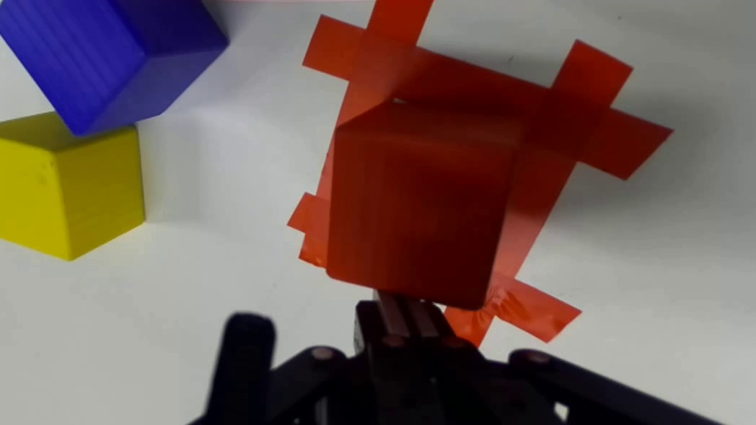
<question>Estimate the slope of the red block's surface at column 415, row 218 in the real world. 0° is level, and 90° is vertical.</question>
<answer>2°</answer>
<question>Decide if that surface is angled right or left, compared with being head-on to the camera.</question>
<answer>left</answer>
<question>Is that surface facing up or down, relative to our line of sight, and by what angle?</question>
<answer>down by 18°</answer>
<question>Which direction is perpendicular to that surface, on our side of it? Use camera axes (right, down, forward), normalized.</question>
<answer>x=-0.24, y=0.30, z=-0.93</answer>
